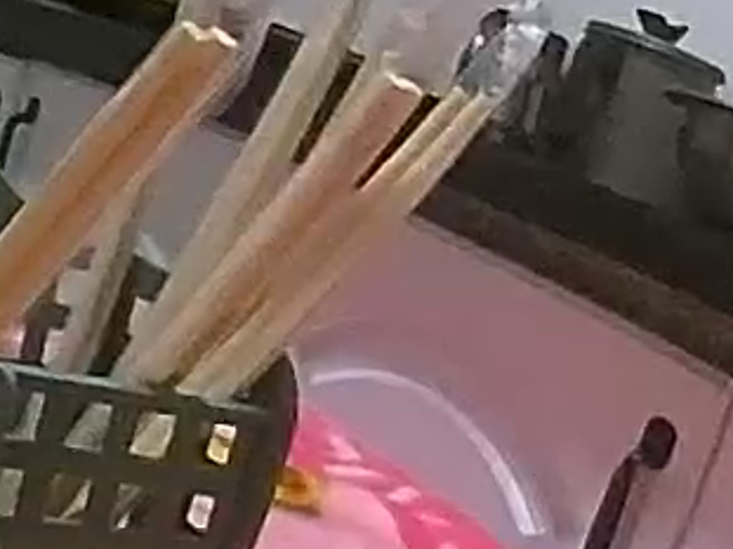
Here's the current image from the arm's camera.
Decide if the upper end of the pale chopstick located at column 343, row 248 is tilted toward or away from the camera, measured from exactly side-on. away from the camera
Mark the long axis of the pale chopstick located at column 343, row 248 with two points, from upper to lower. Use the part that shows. column 484, row 90 and column 196, row 404
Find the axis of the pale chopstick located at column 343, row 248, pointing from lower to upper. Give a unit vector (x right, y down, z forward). (0.69, -0.71, 0.15)
